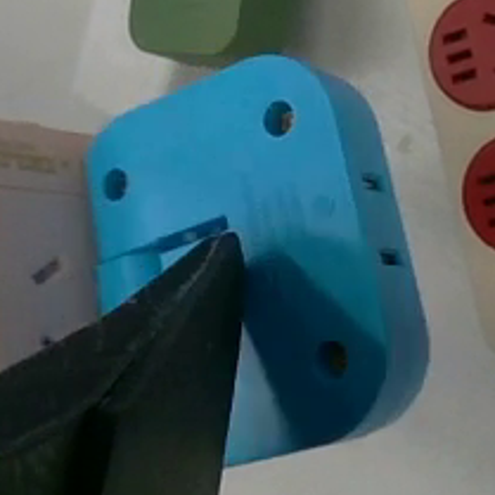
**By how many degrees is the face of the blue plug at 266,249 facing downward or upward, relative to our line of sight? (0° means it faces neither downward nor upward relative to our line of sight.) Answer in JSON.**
{"direction": "up", "degrees": 1}

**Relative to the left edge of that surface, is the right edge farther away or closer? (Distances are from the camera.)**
Closer.

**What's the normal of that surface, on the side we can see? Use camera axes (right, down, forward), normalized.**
(-0.58, -0.02, -0.82)

